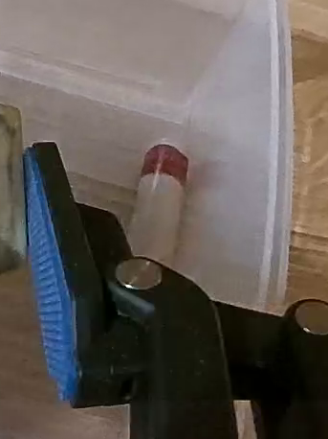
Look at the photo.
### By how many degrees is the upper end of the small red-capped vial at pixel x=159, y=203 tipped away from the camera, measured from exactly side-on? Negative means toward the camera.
27

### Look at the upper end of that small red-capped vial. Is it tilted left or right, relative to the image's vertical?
Right

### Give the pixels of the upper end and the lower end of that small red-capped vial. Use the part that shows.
x=168, y=143 and x=147, y=262

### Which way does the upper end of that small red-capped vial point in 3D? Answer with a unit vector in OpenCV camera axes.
[0.14, -0.89, 0.43]

